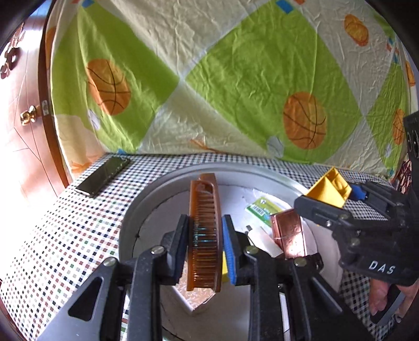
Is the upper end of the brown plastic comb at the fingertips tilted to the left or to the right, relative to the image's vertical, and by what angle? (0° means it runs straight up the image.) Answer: 1° left
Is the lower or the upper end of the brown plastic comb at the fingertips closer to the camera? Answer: Lower
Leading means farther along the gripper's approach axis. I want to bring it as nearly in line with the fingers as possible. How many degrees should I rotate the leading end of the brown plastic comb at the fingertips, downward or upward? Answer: Turn it 42° down
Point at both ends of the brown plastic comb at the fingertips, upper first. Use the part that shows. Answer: 204,173 and 206,292
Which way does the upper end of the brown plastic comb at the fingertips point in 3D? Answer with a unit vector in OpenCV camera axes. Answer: (-0.03, -0.81, 0.59)
